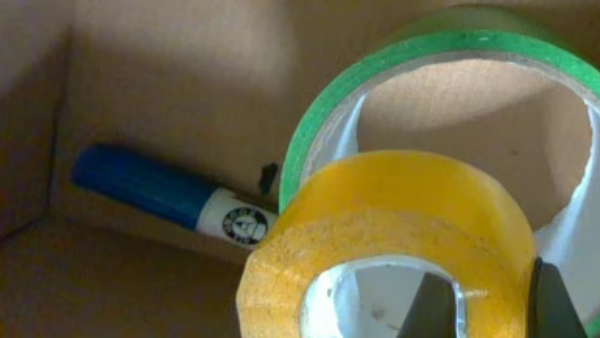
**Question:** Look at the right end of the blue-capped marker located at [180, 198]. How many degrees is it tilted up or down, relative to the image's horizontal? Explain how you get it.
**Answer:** Ends: right [267, 234]; left [78, 157]
Result: down by 22 degrees

